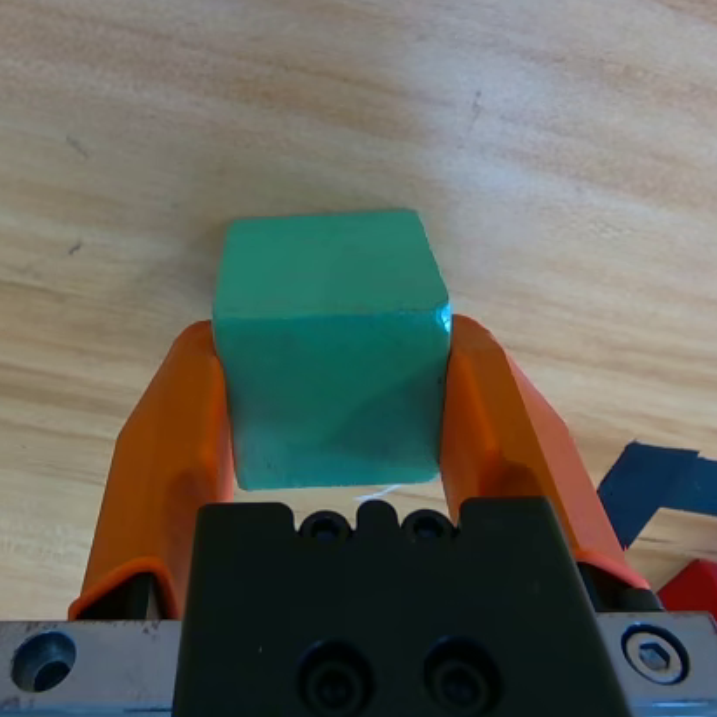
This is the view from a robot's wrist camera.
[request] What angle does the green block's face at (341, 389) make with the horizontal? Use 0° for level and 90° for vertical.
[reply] 1°.
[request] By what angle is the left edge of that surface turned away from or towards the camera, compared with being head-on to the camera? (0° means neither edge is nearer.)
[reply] Towards by 2°.
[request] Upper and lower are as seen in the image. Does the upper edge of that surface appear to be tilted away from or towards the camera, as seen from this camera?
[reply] Towards.
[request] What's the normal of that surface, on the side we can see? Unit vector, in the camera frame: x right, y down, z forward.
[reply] x=0.05, y=0.60, z=-0.80
